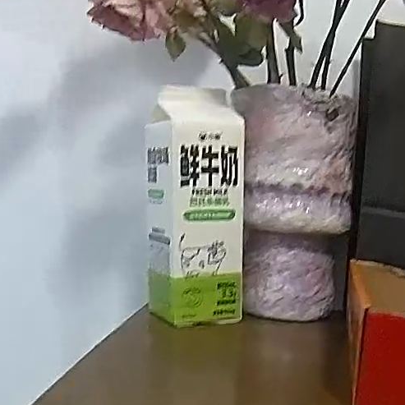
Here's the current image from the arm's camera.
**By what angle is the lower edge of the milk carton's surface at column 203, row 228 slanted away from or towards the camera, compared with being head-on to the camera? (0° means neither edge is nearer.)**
6° away

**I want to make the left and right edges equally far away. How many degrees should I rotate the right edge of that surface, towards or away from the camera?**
Turn it 24° towards the camera

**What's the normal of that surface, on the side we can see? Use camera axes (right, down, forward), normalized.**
[0.40, 0.05, -0.91]

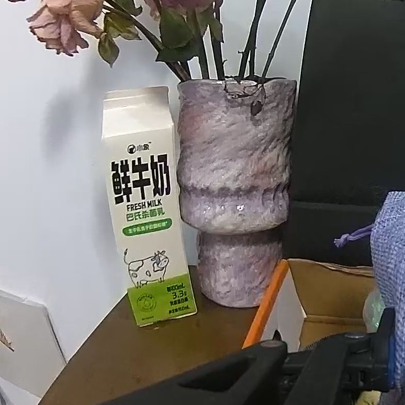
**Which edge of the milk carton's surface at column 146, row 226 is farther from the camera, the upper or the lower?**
Lower

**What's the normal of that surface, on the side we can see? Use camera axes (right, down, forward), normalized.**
[0.20, 0.27, -0.94]

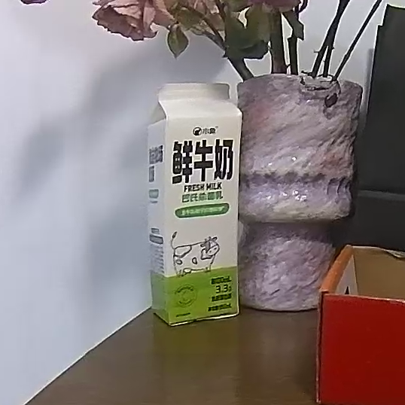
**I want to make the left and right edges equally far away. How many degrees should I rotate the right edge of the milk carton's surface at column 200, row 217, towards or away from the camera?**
Turn it 17° towards the camera

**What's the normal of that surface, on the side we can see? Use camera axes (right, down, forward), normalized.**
[0.29, 0.04, -0.95]

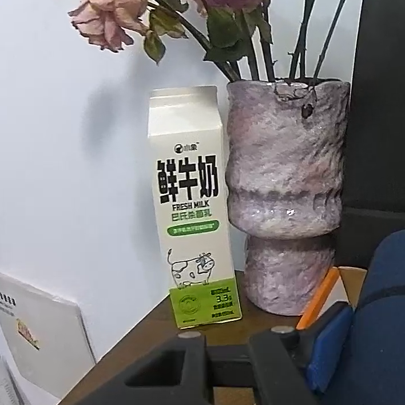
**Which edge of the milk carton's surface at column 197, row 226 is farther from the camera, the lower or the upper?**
Lower

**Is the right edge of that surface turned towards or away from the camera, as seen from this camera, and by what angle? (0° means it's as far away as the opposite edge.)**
4° away

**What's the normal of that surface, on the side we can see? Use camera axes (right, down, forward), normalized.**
[0.07, 0.26, -0.96]

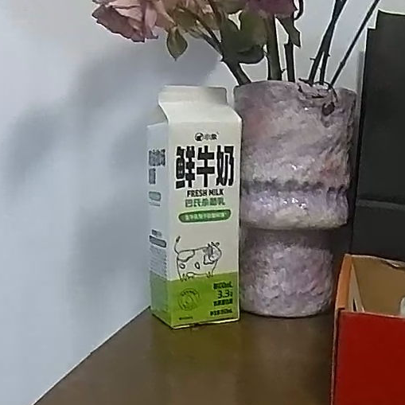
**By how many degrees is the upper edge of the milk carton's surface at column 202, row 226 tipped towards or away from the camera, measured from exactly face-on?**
6° towards

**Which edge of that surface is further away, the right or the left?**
Right

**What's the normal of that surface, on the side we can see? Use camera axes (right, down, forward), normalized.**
[0.35, 0.06, -0.93]

